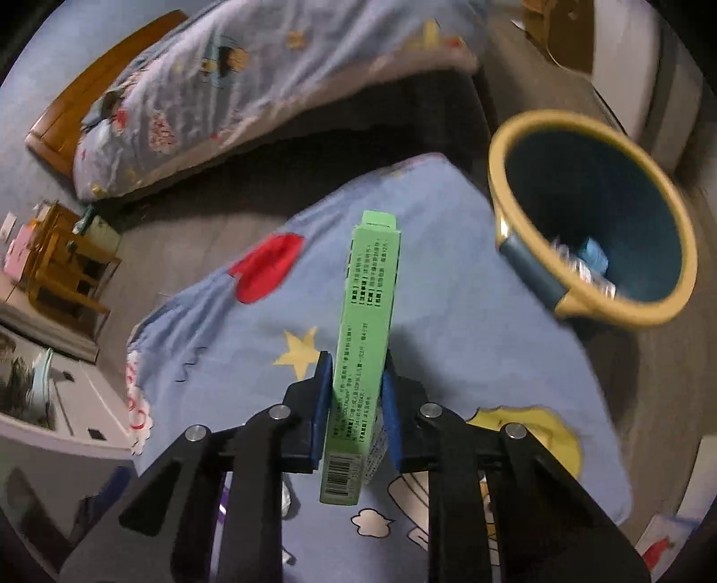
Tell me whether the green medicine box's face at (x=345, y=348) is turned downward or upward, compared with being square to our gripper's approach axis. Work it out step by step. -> Normal (right, down, forward): [0.04, 0.00, -1.00]
Fingers: [-0.02, -0.25, 0.97]
Result: Up
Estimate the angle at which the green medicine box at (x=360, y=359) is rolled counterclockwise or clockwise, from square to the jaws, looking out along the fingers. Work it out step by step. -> Ends: upper (x=380, y=211); lower (x=337, y=505)
Axis, lower to upper (right, down, forward): [0.14, -0.99, 0.01]
Fingers: [-0.02, -0.25, 0.97]
Result: CW by 8°
